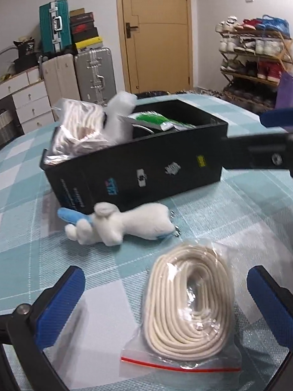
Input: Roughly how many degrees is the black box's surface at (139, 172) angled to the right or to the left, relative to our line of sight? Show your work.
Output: Normal (right, down, forward): (0.34, 0.58, -0.74)
Result: Right by 21°.
